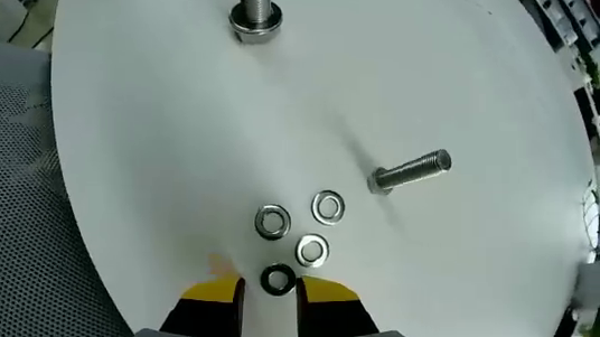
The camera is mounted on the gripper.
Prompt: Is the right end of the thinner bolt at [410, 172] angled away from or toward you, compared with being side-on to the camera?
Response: Toward

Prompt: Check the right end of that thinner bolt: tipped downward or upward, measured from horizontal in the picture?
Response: Up

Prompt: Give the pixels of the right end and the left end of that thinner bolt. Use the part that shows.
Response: [450, 158] and [369, 185]

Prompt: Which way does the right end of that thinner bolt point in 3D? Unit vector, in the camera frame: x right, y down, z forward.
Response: [0.14, -0.19, -0.97]

